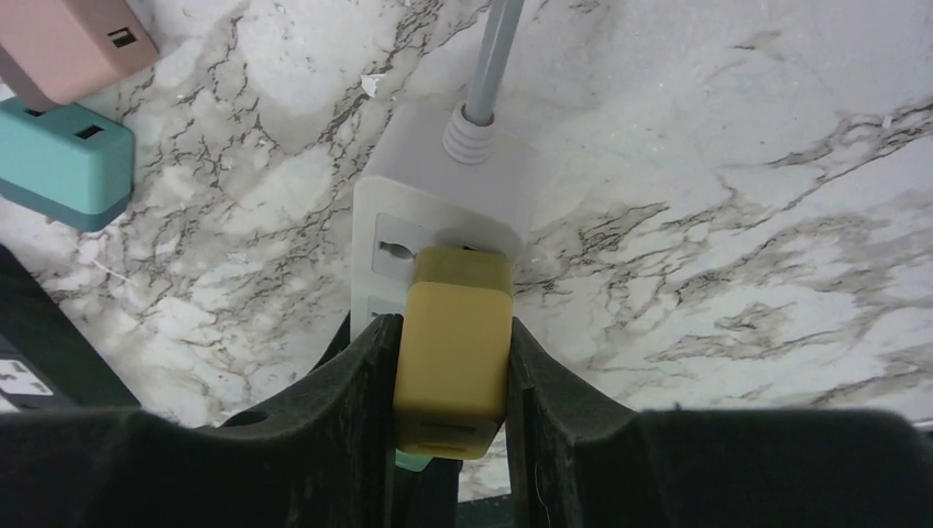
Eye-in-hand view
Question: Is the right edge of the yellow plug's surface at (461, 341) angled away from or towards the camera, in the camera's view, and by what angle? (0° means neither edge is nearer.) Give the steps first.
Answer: Normal (right, down, forward): [0.09, -0.47, -0.88]
Result: away by 5 deg

